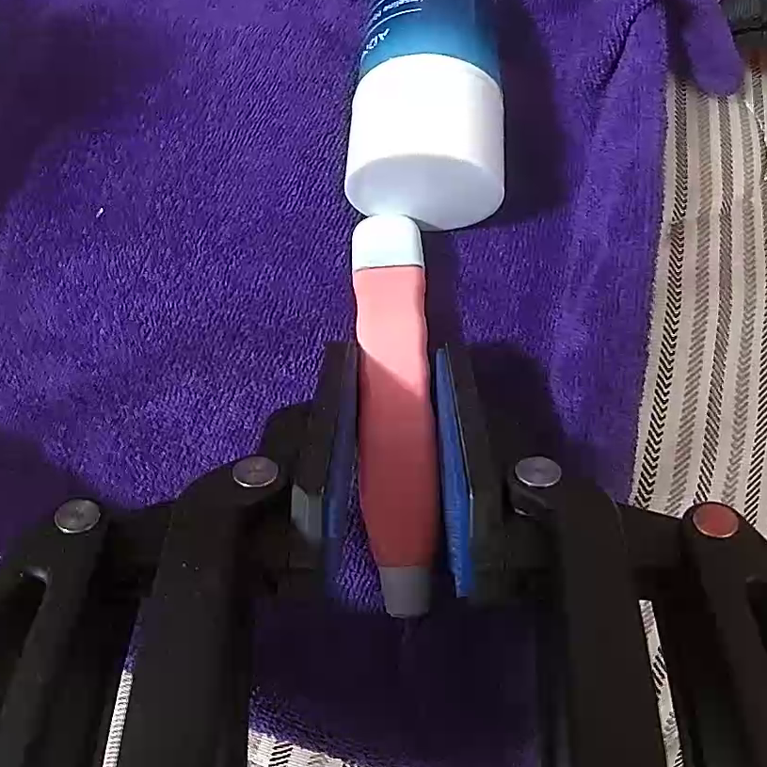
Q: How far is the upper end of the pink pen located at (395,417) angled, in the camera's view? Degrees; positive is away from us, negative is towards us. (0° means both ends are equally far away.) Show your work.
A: Ends: upper (386,215); lower (405,617)
Axis, lower to upper (right, down, forward): (-0.04, -0.99, 0.15)
Result: 6
